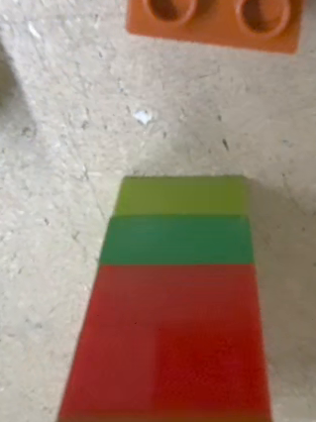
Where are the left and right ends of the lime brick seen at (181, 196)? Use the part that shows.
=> (114, 196) and (247, 196)
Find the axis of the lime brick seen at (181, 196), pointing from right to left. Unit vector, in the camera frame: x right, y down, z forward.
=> [-1.00, -0.01, 0.05]
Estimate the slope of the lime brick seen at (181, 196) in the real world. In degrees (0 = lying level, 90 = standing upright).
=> 1 degree.
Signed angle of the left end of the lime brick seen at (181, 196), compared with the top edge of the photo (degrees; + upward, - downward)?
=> 0
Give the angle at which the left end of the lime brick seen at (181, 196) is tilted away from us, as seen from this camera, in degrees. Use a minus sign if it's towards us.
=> 1
